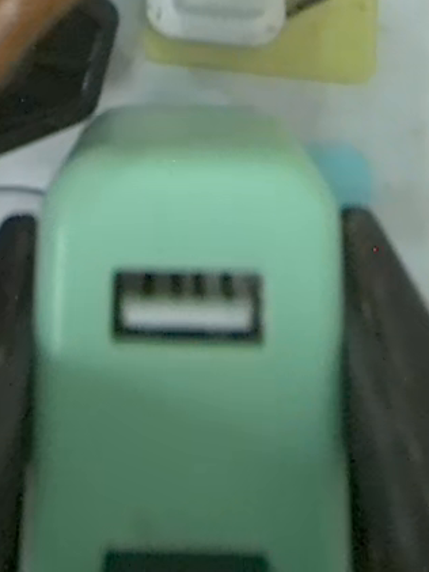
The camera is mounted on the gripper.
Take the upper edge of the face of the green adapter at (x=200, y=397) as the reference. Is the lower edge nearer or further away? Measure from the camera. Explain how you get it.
Normal (right, down, forward): x=0.08, y=0.22, z=-0.97
Result: Further away.
